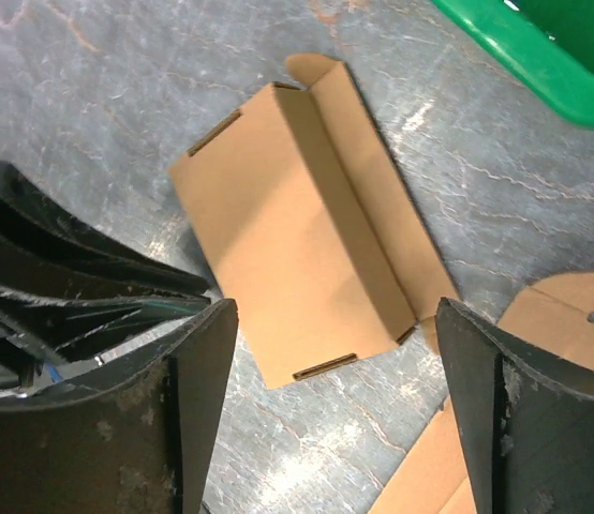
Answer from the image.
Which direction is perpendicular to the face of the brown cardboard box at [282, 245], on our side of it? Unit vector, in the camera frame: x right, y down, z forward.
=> [-0.54, 0.20, -0.82]
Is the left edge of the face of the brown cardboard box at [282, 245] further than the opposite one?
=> yep
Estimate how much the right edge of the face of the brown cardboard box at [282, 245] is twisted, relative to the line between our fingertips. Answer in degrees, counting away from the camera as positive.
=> -28
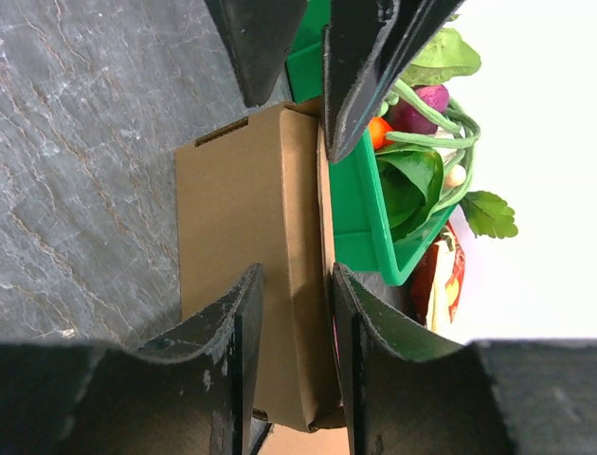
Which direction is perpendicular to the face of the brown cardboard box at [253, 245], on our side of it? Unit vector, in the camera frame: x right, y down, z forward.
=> [-0.64, 0.02, -0.77]
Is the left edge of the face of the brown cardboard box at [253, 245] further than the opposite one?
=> yep
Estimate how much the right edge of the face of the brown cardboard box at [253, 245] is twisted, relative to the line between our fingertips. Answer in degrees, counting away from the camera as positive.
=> -40
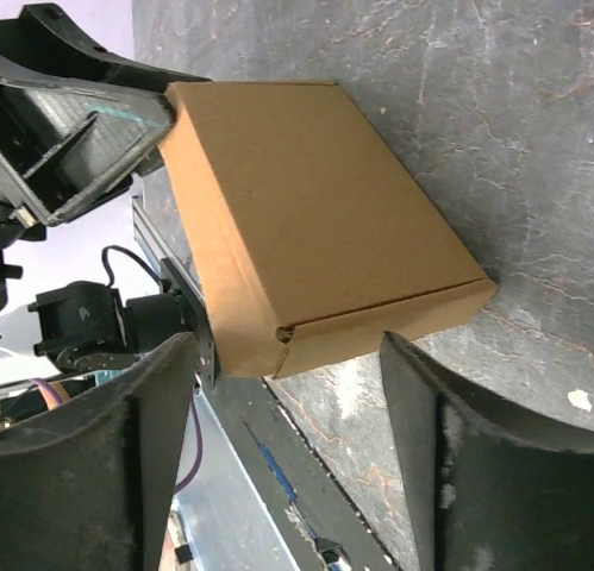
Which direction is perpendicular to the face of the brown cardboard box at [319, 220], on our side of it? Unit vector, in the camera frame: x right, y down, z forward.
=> [0.25, -0.61, -0.75]
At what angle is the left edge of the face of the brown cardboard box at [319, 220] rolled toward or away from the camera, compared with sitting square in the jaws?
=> toward the camera by 14°
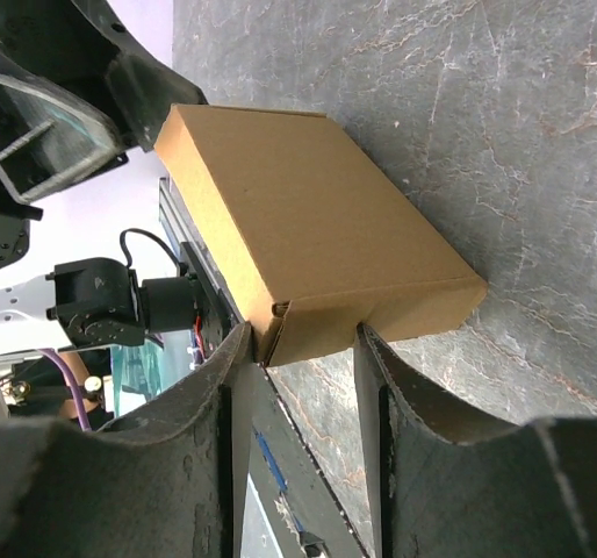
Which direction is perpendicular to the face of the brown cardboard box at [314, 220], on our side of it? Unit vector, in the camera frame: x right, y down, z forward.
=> [0.25, -0.72, -0.64]
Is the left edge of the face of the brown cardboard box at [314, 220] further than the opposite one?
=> nope
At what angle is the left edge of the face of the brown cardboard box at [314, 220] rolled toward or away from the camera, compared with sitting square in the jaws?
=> toward the camera by 16°
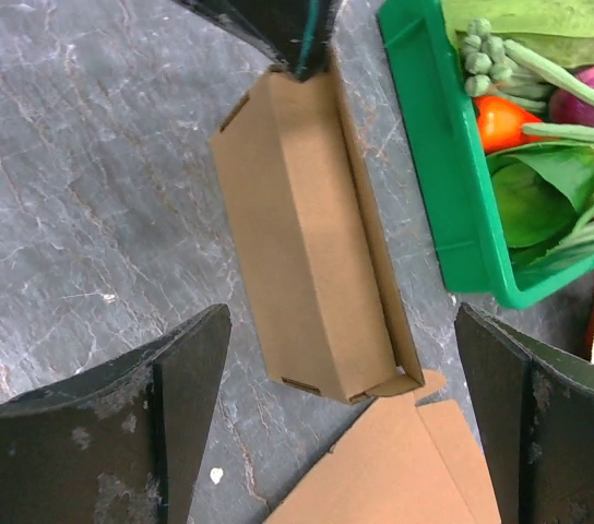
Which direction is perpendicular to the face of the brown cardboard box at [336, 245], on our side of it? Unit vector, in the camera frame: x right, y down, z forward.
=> [0.06, 0.00, -1.00]
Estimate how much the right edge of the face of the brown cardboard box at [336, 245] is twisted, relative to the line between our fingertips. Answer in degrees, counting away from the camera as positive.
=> 10
